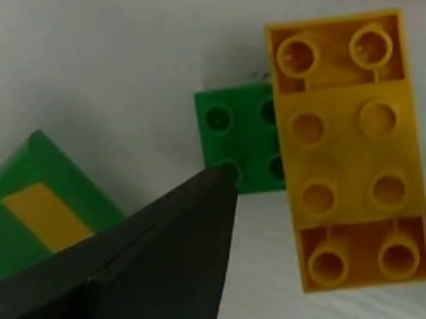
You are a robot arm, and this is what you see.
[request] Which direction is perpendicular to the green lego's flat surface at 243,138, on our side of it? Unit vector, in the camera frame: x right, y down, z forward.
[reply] (-0.32, 0.18, -0.93)
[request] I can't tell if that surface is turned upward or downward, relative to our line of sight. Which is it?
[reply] Downward
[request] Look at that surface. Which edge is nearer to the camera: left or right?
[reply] The right edge
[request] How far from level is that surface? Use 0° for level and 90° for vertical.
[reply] 3°
